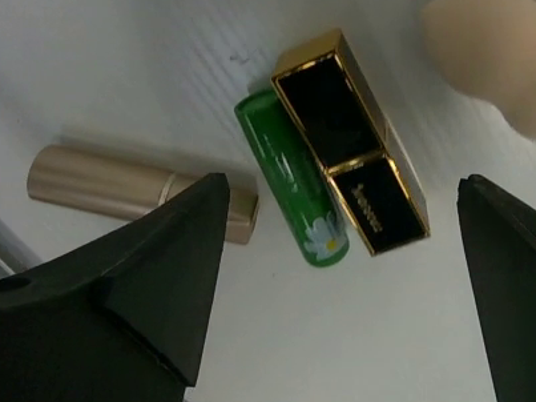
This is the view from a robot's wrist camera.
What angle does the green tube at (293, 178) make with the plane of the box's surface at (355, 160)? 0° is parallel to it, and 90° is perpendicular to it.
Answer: 0°.
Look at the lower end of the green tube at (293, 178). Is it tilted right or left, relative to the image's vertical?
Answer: Right.
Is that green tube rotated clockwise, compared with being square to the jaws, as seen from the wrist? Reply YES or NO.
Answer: NO
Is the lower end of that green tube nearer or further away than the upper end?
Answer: Further away.
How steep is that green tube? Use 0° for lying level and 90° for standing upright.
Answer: 0°.
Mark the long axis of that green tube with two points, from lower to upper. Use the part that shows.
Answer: (335, 262) and (251, 95)
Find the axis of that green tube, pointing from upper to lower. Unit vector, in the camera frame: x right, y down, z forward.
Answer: x=0.43, y=0.79, z=0.44
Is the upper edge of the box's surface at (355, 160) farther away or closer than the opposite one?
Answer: Closer.
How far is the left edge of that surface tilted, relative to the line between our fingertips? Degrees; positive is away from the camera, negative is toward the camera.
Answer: 3
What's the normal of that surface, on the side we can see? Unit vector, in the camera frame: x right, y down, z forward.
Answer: x=-0.18, y=0.55, z=-0.81
